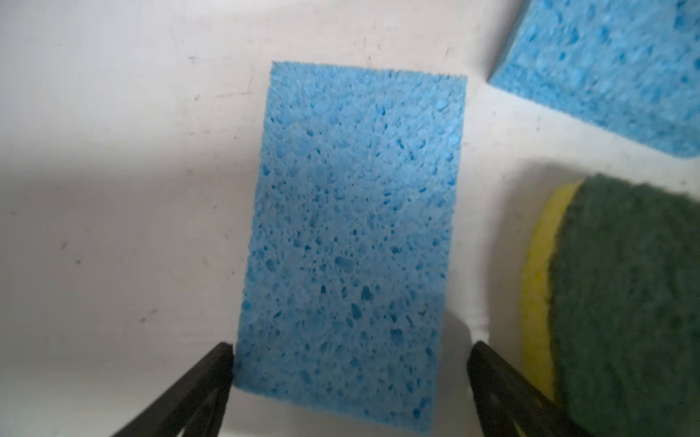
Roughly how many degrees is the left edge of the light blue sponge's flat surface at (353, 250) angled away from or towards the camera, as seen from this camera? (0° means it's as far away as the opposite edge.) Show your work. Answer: Normal (right, down, forward): [-0.09, -0.04, -1.00]
Result: Away by 4 degrees.
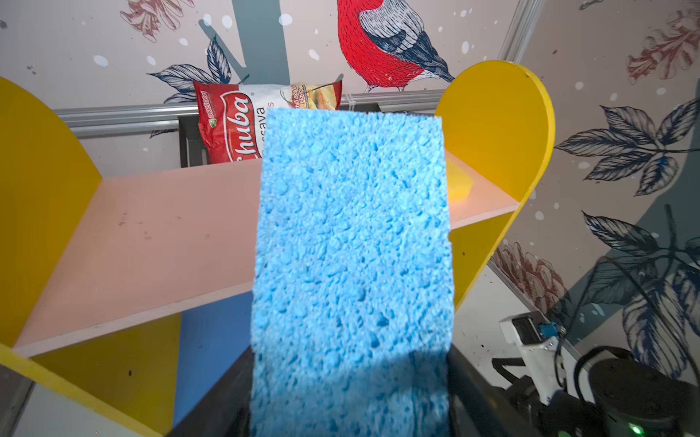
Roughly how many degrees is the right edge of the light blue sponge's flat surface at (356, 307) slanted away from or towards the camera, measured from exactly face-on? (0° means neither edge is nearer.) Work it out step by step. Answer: Normal (right, down, forward): [0.06, -0.13, -0.99]
Result: Away by 5 degrees.
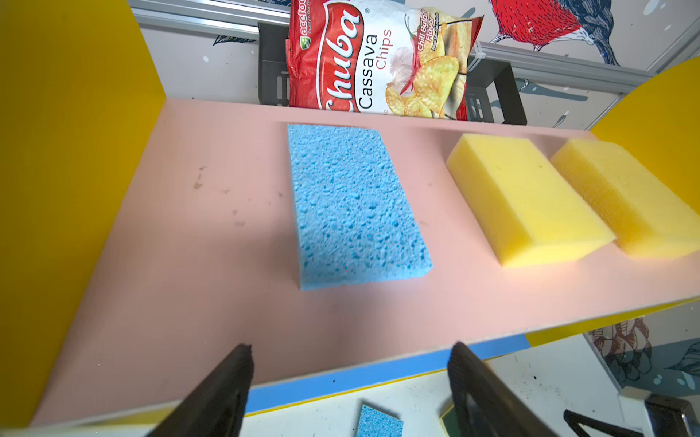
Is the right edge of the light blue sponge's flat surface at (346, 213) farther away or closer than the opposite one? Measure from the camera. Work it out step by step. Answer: Normal (right, down, forward): [0.19, -0.58, -0.79]
Result: Farther away.
